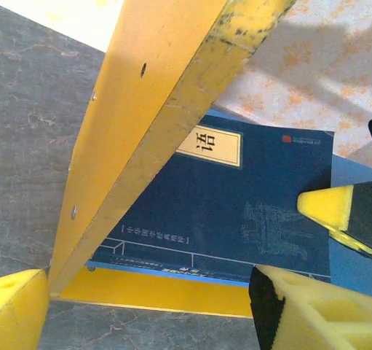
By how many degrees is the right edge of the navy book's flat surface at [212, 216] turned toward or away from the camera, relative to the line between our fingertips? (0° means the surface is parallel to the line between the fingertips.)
17° away.

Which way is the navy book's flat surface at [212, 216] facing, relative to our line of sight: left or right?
Right.

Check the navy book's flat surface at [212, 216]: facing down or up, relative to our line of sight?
Up.

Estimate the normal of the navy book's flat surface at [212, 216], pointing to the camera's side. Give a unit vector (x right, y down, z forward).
(0.38, -0.38, -0.85)

